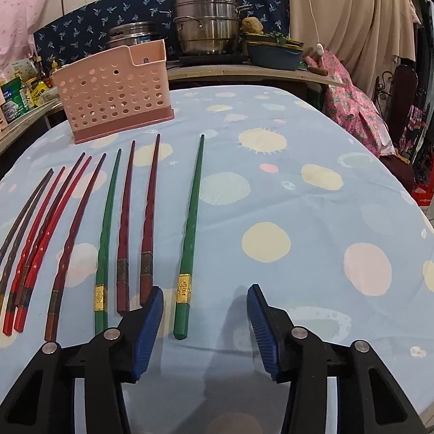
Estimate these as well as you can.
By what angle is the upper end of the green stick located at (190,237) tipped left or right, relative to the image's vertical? 6° right
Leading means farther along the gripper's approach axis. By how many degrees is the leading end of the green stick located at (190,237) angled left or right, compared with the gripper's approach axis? 3° right
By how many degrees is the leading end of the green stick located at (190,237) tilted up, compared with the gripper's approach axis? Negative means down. 35
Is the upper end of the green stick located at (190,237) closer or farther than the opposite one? Farther
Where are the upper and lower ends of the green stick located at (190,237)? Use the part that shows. (202,134) and (179,339)
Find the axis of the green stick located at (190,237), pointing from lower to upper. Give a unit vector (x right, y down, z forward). [0.01, -0.71, 0.71]
